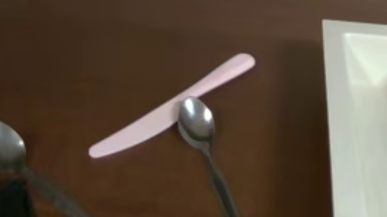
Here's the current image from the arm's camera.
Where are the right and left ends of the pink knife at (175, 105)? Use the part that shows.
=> (251, 54) and (93, 161)
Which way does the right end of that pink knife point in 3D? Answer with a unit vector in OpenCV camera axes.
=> (0.69, -0.48, 0.54)
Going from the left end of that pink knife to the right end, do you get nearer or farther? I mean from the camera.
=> Farther.
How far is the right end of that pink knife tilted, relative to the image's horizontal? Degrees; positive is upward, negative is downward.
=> 34
